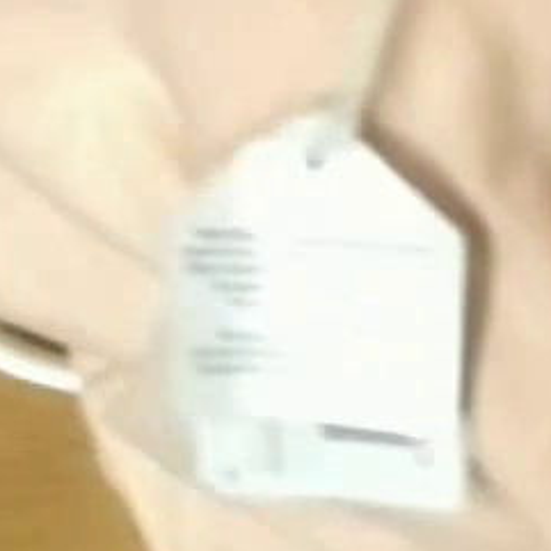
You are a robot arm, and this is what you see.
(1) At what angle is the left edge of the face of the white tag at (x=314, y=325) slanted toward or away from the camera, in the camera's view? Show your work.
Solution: Normal (right, down, forward): x=-0.41, y=0.42, z=-0.81
Result: away by 26 deg
